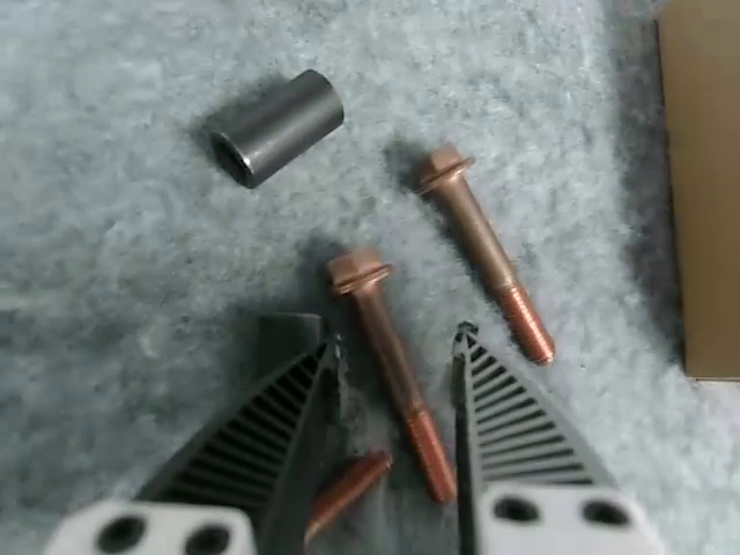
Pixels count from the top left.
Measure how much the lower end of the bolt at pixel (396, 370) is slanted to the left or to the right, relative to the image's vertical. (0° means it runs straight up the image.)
to the right by 22 degrees

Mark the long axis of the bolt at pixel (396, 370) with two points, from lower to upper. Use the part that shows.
(449, 501) and (348, 251)

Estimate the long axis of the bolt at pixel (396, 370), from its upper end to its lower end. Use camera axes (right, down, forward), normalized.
x=0.38, y=0.93, z=0.03

